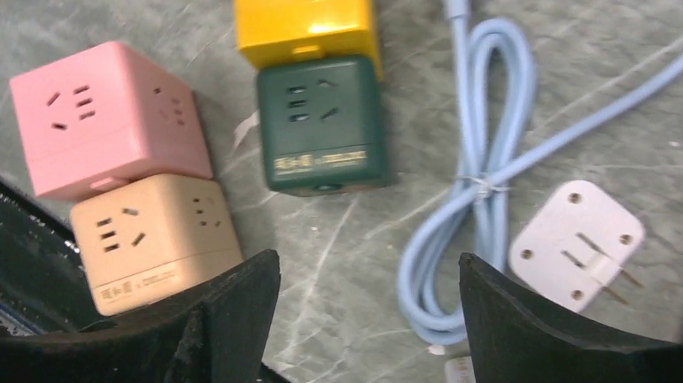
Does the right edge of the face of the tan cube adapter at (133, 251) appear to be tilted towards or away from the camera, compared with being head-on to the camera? towards the camera
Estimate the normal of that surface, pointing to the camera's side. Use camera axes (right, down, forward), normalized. x=-0.18, y=-0.07, z=-0.98
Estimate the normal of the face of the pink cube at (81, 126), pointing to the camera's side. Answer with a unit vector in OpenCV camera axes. x=-0.15, y=-0.10, z=-0.98
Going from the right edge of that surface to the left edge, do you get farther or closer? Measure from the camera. farther
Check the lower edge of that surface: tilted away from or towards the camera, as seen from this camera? towards the camera
